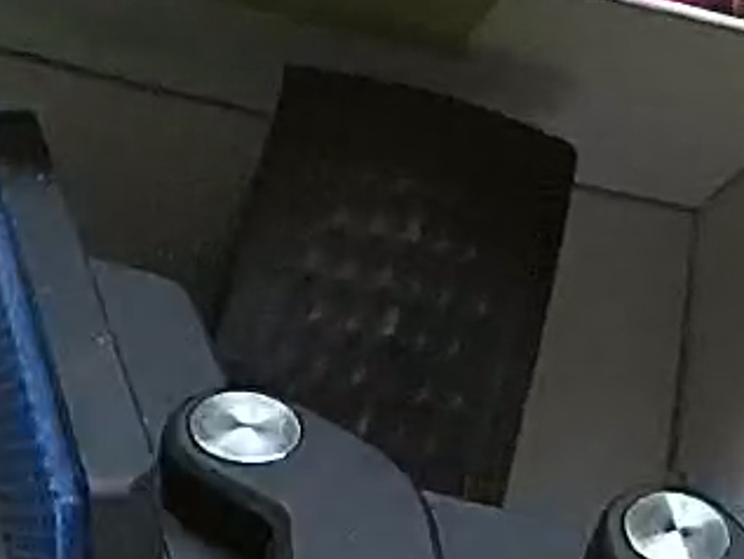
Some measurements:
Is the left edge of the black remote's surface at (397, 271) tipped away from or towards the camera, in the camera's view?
towards
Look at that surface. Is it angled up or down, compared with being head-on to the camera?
up
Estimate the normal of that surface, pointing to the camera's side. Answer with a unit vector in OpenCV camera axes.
x=0.27, y=-0.27, z=-0.93
